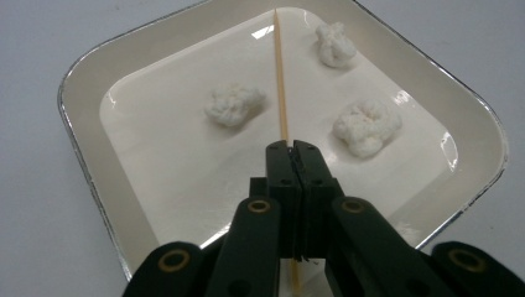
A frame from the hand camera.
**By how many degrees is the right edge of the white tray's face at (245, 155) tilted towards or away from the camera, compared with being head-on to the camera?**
4 deg towards

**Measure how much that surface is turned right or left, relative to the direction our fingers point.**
1 deg left

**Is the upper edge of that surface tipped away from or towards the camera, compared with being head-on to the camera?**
Away

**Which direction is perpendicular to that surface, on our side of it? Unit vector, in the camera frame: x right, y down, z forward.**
x=-0.01, y=-0.44, z=-0.90

